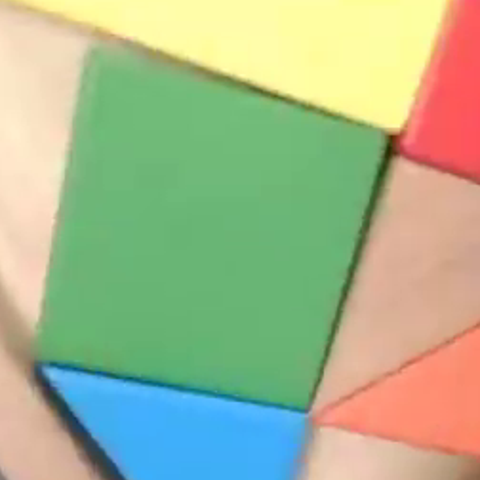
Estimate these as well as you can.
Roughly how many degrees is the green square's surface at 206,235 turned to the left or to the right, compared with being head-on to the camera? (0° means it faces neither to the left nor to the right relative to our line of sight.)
6° right
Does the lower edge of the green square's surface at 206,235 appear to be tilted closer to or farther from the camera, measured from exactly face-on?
farther
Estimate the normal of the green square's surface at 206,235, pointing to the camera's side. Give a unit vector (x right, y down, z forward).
[0.15, 0.17, -0.97]
